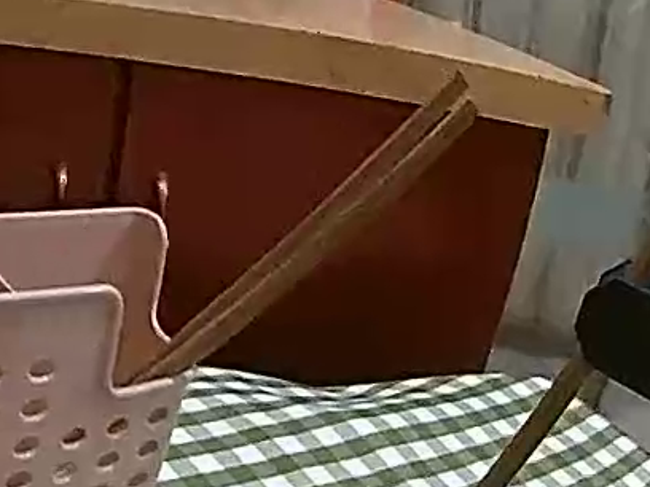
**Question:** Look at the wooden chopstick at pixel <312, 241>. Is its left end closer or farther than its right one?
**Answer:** farther

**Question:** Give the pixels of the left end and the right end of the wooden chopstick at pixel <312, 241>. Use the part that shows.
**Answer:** <141, 384> and <471, 87>

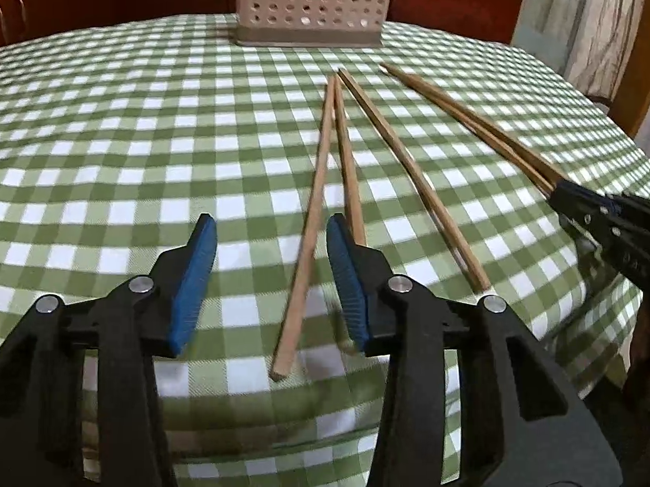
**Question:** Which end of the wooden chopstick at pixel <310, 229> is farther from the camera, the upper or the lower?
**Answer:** upper

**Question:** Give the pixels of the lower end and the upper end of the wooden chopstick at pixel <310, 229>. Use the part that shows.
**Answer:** <280, 380> and <333, 74>

